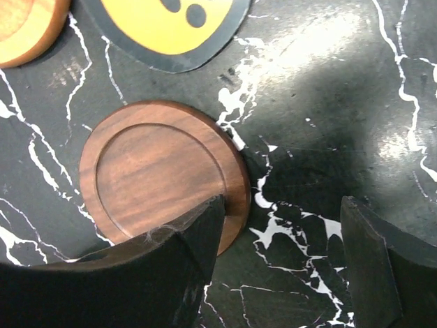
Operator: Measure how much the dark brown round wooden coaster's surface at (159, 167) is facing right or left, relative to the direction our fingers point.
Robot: 6° left
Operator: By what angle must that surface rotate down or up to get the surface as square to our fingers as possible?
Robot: turn it 36° down
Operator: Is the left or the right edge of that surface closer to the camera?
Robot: right
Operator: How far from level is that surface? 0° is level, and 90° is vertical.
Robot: 3°
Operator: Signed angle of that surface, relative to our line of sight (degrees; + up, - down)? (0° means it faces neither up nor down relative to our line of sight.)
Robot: -15
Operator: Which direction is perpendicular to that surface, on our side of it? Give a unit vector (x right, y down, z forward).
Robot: x=-0.31, y=0.22, z=-0.93
